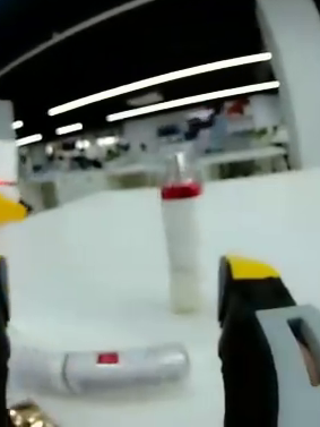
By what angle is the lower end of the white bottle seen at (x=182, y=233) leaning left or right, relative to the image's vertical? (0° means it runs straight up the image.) right by 4°
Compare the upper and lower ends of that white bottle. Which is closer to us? upper
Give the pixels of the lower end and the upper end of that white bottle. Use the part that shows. (x=185, y=313) and (x=175, y=153)
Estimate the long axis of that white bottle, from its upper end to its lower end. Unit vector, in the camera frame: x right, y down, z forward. x=0.10, y=0.98, z=0.19
